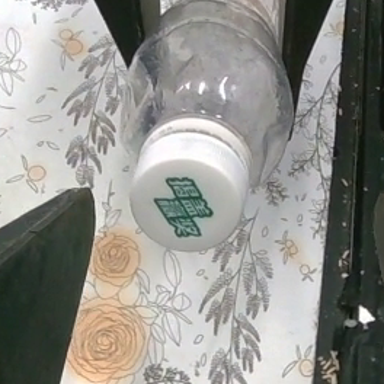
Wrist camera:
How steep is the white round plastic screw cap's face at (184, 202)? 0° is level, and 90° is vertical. 58°
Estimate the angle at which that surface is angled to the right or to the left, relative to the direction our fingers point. 1° to the left
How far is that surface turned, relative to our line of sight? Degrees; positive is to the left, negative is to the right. 7
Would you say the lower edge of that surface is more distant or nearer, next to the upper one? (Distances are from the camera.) more distant
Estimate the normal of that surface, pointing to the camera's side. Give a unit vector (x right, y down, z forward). [-0.09, 0.54, -0.84]
